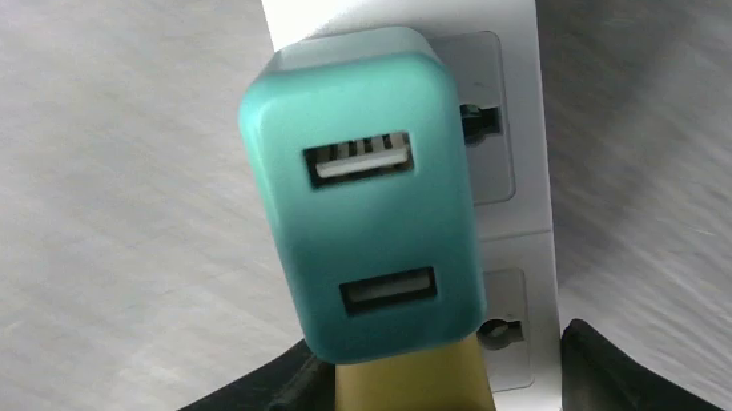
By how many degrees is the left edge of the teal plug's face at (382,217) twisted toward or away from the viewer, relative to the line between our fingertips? 12° toward the viewer.
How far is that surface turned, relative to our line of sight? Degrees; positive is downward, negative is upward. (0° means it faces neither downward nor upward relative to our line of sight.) 21
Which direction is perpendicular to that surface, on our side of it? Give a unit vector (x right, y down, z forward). x=0.04, y=0.34, z=-0.94
